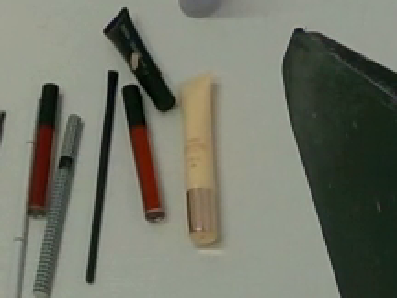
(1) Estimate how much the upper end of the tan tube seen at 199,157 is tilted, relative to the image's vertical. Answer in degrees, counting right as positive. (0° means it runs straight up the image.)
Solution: -4
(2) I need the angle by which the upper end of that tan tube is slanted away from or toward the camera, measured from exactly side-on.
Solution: Away by 33°.
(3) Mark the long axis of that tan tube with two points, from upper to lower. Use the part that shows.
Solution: 193,74 and 205,245
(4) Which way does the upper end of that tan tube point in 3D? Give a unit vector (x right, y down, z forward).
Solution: [-0.04, -0.83, 0.55]
